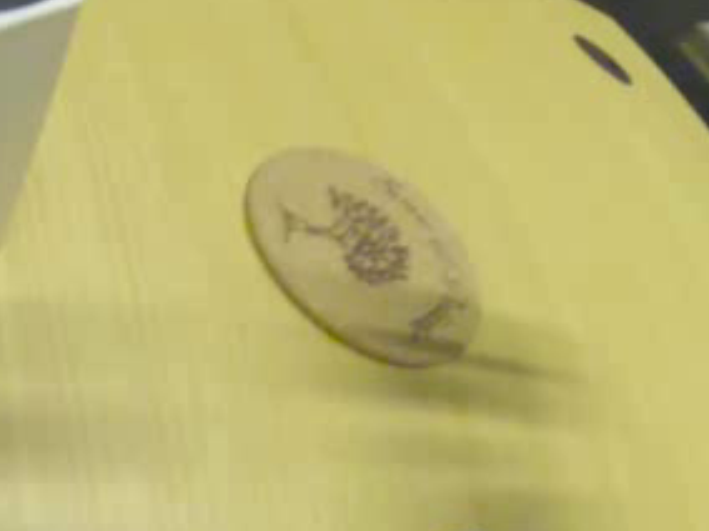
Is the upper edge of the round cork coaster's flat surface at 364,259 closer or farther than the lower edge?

Farther.

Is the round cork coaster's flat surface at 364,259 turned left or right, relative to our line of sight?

Right.

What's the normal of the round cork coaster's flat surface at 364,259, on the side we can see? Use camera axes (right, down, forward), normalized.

[0.51, -0.54, -0.67]

